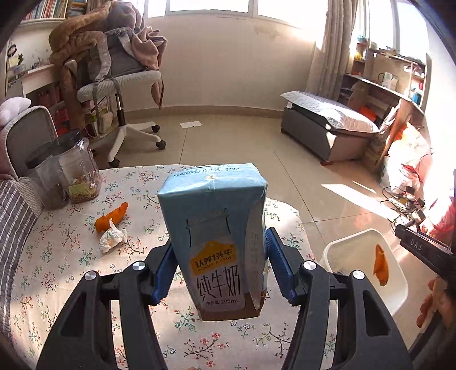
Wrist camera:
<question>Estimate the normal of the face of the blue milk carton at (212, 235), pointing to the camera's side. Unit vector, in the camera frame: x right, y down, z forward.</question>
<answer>[0.09, 0.23, -0.97]</answer>
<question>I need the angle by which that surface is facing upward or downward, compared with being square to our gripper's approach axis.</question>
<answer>upward by 1 degree</answer>
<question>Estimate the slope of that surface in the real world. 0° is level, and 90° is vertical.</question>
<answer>63 degrees</answer>
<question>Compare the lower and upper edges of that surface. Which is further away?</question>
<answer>the lower edge</answer>
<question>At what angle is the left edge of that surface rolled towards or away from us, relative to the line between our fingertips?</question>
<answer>towards us by 4 degrees</answer>
